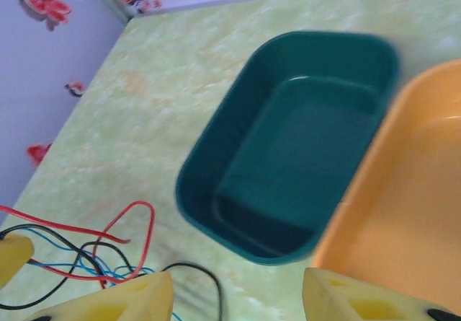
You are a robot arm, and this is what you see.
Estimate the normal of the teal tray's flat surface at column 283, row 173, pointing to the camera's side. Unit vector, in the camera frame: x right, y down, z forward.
x=-0.43, y=-0.44, z=-0.79
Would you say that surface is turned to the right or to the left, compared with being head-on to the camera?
Left
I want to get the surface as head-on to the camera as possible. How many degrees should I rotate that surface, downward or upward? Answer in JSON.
{"turn": "down", "degrees": 25}
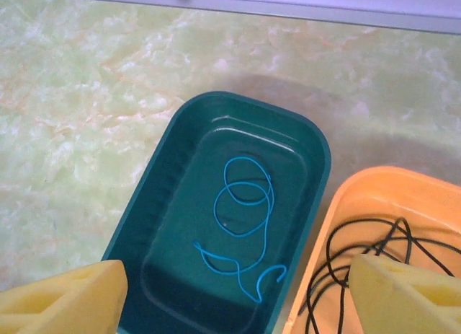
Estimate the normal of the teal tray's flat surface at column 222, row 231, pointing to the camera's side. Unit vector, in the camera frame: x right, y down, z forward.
x=-0.18, y=-0.25, z=-0.95
